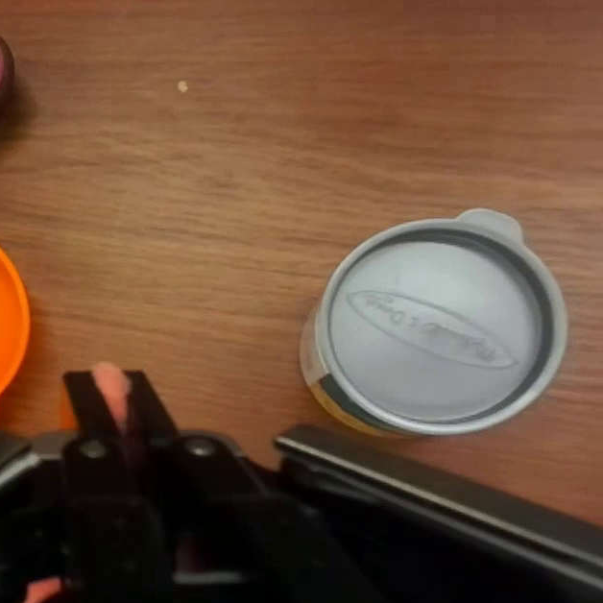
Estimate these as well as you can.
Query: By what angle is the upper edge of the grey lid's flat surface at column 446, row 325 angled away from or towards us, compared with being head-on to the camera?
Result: 2° away.
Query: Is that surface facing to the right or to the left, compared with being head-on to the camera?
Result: Right.
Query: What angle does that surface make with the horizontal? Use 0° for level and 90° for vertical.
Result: 9°.
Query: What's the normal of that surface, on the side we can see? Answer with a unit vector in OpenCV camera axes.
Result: [0.17, -0.07, -0.98]
